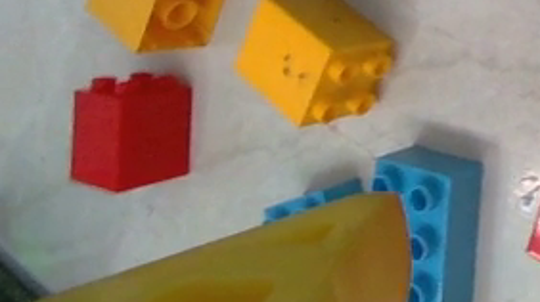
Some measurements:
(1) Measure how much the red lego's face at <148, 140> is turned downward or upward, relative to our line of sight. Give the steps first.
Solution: Normal (right, down, forward): x=0.65, y=0.19, z=-0.73
Result: 13° downward.
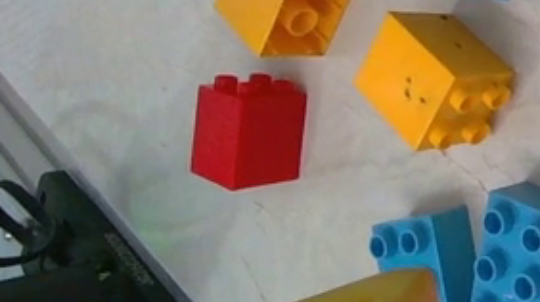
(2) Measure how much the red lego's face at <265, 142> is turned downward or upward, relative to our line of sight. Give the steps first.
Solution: Normal (right, down, forward): x=0.56, y=0.27, z=-0.78
Result: 18° downward.
